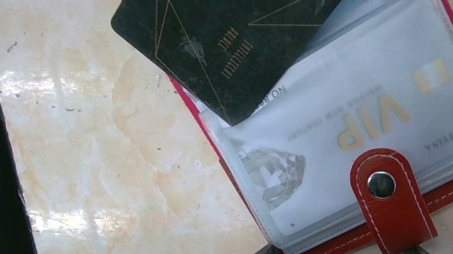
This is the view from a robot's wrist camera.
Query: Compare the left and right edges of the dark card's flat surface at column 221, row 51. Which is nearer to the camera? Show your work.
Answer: Normal (right, down, forward): x=-0.26, y=0.17, z=-0.95
Result: Right
